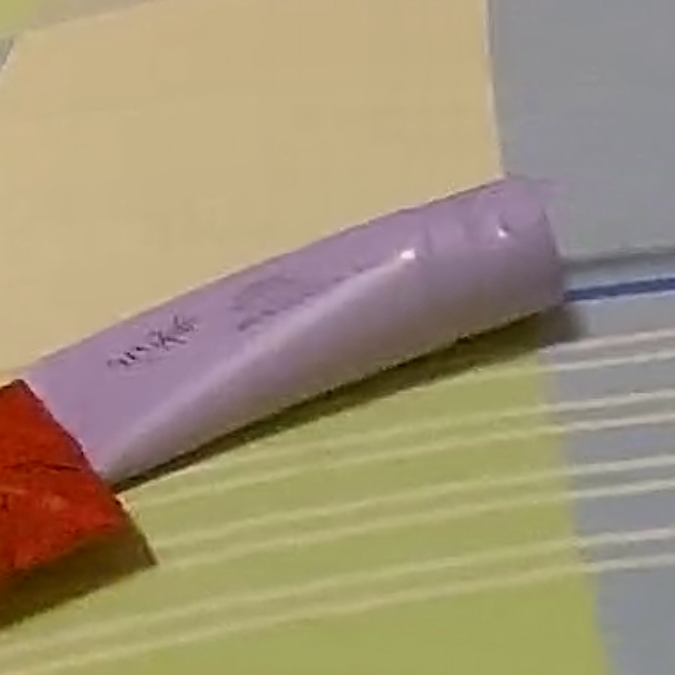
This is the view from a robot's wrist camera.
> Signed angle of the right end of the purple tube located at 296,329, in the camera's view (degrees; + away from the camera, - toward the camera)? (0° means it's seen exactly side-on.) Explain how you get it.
Ends: right 554,239; left 45,437
Axis, left to right (right, down, forward): (0.94, -0.33, -0.04)
Result: -4
